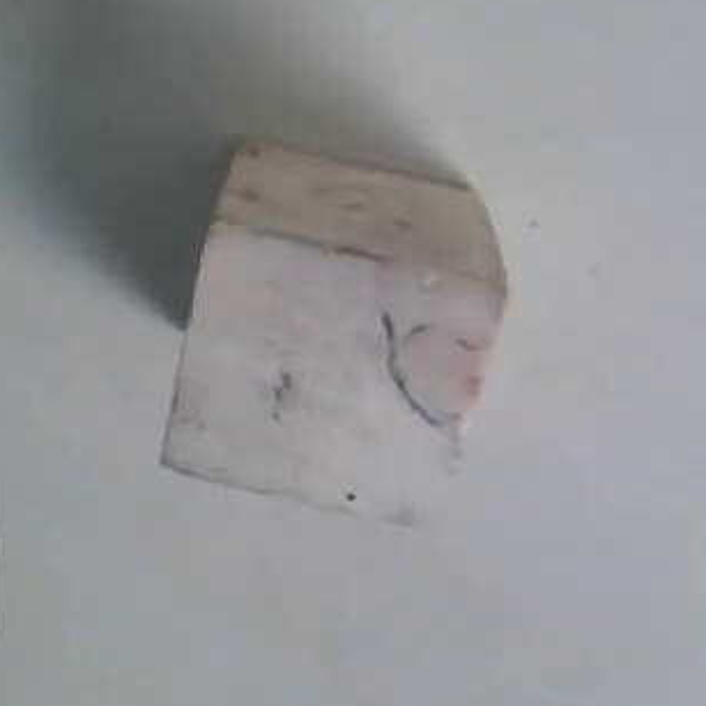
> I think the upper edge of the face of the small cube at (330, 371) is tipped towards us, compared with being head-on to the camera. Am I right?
yes
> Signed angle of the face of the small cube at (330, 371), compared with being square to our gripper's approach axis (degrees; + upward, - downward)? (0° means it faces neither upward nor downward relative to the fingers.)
1
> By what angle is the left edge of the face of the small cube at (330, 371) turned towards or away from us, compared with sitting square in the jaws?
2 degrees away
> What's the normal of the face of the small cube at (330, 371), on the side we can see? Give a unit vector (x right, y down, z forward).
(-0.03, 0.44, -0.90)
